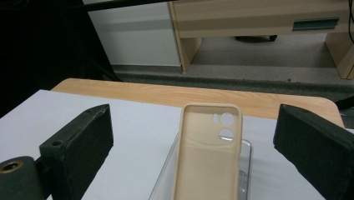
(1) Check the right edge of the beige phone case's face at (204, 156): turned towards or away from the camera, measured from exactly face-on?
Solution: towards the camera
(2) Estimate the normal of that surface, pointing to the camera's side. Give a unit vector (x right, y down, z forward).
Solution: [-0.30, -0.28, -0.91]
